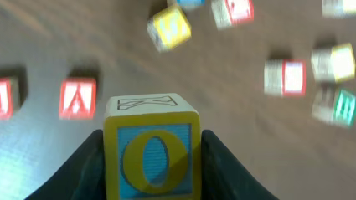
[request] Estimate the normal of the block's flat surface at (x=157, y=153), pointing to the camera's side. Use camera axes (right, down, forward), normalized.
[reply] [0.19, 0.09, -0.98]
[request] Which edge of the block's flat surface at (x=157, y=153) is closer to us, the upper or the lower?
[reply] The upper edge.
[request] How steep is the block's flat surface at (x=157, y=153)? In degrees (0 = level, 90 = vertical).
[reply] 8°.
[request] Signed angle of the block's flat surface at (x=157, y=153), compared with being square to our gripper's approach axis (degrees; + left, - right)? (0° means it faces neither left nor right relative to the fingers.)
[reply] -6
